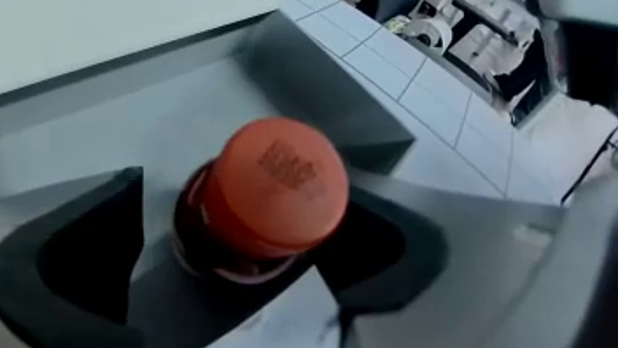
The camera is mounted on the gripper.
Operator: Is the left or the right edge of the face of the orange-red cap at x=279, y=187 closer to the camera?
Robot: left
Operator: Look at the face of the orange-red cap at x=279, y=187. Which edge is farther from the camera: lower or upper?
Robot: upper
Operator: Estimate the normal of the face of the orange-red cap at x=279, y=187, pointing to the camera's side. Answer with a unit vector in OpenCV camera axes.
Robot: [0.37, -0.31, -0.88]
